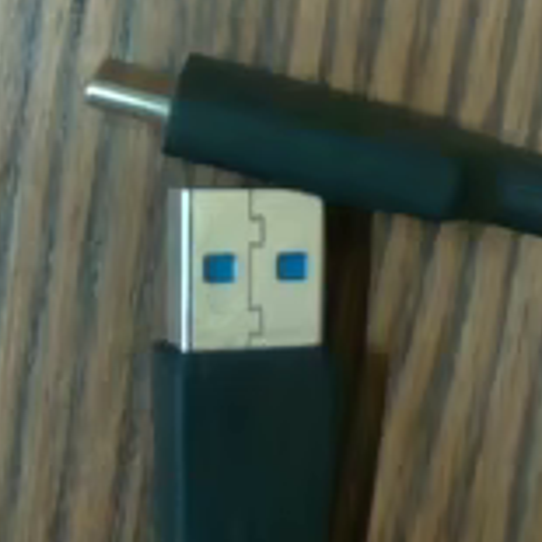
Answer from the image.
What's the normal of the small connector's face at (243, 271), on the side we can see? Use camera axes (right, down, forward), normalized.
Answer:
[0.17, -0.07, -0.98]
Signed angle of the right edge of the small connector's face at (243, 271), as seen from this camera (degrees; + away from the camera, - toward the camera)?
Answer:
9
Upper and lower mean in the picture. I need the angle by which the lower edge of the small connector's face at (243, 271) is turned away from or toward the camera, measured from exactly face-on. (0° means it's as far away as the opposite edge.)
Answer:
4° toward the camera
